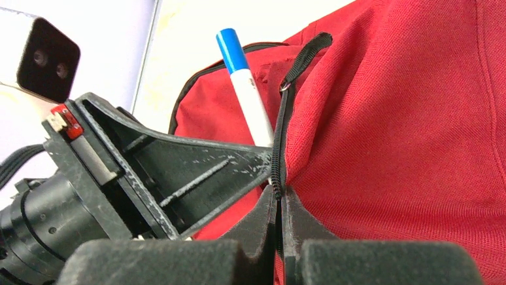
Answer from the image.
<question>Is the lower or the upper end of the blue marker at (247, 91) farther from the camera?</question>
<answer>Upper.</answer>
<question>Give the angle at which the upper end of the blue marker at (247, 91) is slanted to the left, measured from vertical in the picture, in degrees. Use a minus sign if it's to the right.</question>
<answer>21</answer>
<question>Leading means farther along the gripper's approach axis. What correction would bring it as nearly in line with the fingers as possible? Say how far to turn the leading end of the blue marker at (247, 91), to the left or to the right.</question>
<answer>Turn it right by 25°.</answer>
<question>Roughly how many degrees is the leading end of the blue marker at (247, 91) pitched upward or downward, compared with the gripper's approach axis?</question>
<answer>Up by 32°.</answer>
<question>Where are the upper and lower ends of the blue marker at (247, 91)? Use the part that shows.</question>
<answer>(222, 30) and (268, 147)</answer>
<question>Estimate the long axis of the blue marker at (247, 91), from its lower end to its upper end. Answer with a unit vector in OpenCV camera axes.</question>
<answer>[-0.35, -0.91, 0.21]</answer>
